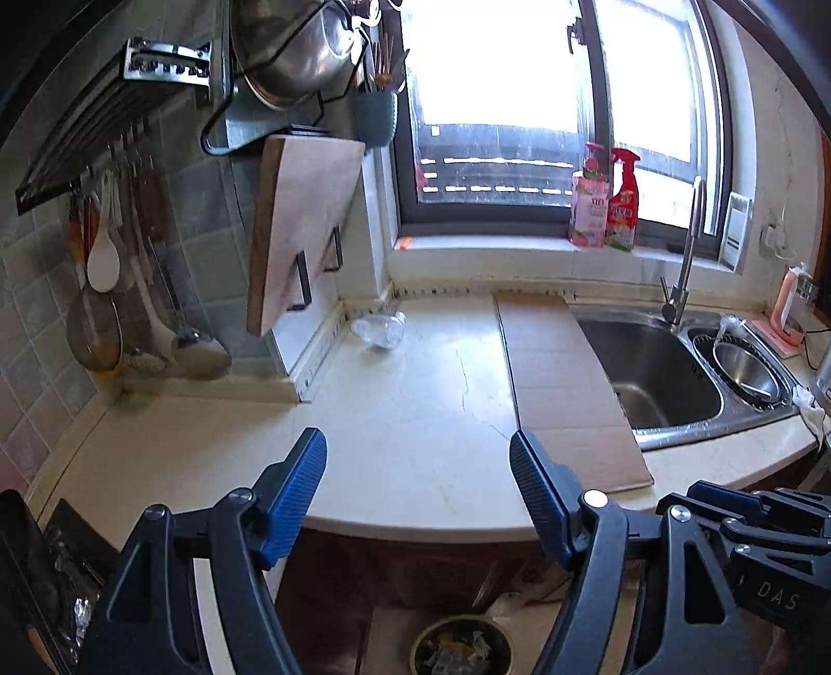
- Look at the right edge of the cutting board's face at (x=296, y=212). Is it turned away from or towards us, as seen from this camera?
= Away from us
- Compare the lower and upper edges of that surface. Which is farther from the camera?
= The lower edge
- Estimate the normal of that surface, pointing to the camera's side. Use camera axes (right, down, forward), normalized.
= (0.95, 0.30, 0.07)
